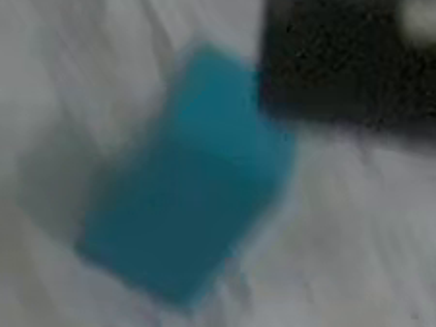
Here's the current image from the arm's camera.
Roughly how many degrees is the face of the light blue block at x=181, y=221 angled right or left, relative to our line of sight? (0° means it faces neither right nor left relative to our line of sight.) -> 8° left
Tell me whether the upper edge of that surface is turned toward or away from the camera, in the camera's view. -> Toward the camera
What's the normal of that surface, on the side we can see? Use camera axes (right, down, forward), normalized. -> x=-0.11, y=0.37, z=-0.92
